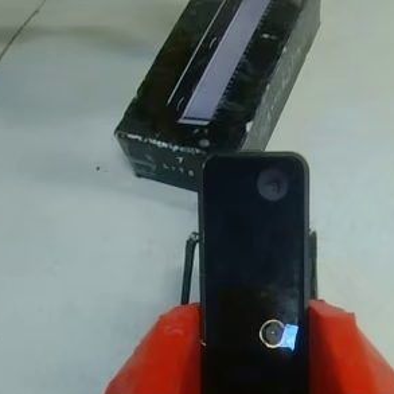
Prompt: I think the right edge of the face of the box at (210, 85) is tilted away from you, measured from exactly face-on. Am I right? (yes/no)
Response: no

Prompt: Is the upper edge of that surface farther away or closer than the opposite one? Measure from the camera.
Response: farther away

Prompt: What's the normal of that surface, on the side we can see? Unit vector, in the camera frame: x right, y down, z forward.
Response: x=-0.21, y=-0.60, z=-0.77

